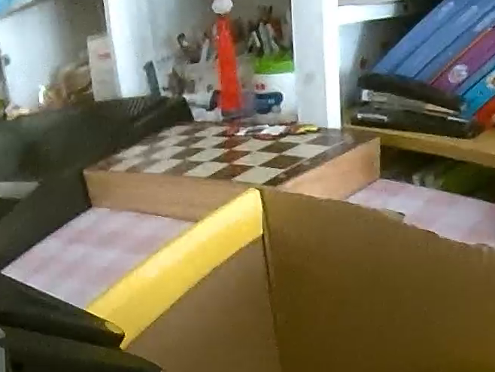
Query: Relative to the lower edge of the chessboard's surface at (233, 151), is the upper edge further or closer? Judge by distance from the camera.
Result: Further
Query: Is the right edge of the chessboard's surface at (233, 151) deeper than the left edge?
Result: No
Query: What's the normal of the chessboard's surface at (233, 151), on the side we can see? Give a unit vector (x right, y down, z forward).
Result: x=-0.17, y=-0.91, z=-0.37
